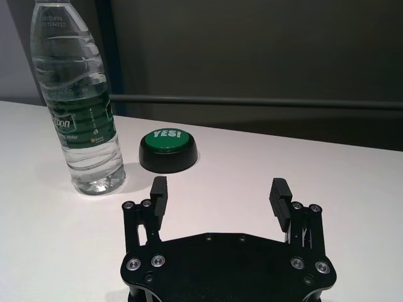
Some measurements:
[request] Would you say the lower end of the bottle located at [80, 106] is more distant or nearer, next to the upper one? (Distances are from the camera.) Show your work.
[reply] Ends: lower [105, 193]; upper [49, 0]
Axis, upper to lower (right, down, forward): [0.03, 0.86, 0.51]
Result: more distant
